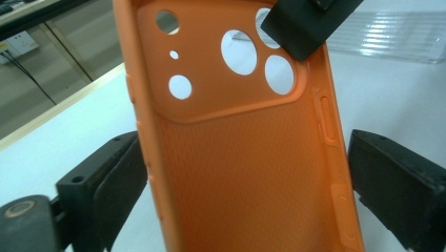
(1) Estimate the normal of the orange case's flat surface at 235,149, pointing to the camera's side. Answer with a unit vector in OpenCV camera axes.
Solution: [0.39, -0.03, -0.92]
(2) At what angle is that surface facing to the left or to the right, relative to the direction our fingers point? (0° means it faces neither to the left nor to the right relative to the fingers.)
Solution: To the right by 25 deg.
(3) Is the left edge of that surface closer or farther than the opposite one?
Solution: Closer.
